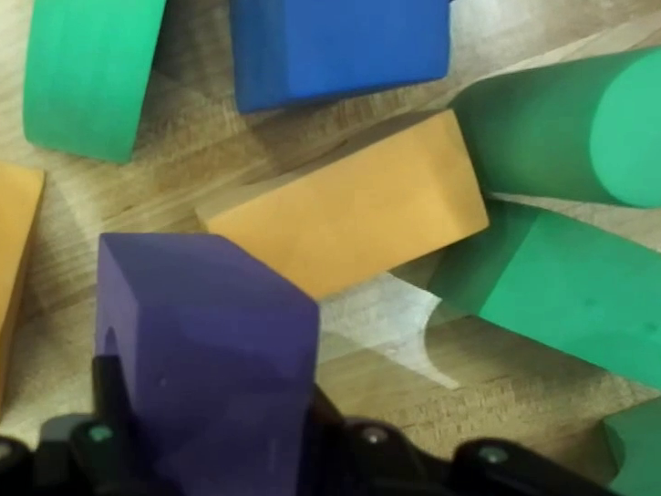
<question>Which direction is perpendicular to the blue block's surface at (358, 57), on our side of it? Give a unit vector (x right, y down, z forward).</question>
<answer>x=0.20, y=0.14, z=-0.97</answer>
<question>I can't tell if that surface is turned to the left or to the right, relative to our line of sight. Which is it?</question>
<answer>to the right</answer>
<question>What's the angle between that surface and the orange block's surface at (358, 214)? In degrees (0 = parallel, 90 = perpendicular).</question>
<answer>3°</answer>
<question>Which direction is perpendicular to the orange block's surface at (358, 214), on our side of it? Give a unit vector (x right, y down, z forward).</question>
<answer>x=0.25, y=0.13, z=-0.96</answer>
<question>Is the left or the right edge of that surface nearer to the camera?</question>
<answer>the left edge</answer>
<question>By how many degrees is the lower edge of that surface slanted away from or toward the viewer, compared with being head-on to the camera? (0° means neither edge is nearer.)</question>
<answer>5° away from the viewer</answer>
